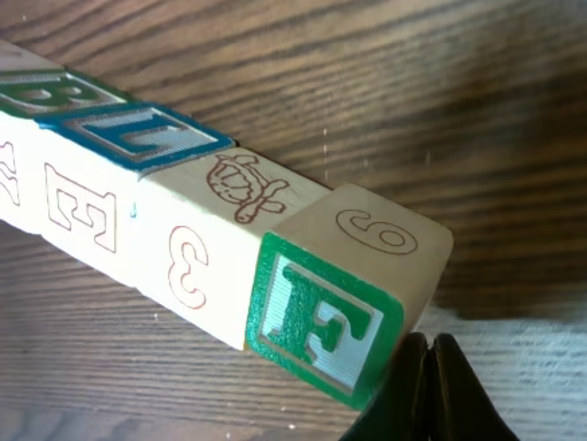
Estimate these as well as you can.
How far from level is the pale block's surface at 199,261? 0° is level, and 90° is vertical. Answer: 2°
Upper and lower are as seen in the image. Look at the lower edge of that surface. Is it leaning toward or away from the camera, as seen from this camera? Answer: away from the camera
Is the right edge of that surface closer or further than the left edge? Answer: closer
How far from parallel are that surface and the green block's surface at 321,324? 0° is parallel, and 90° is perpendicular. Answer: 3°
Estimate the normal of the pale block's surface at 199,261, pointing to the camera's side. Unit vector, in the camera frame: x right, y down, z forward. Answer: x=-0.57, y=0.32, z=-0.76
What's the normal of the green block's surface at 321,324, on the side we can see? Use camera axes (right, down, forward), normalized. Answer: x=-0.56, y=0.28, z=-0.78
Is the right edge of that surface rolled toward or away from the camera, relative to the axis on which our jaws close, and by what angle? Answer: toward the camera by 18°
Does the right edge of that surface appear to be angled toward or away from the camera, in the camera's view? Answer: toward the camera
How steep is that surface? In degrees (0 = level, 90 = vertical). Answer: 5°
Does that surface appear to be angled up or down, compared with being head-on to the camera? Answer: down
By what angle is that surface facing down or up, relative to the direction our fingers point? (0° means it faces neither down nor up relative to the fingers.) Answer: up by 10°
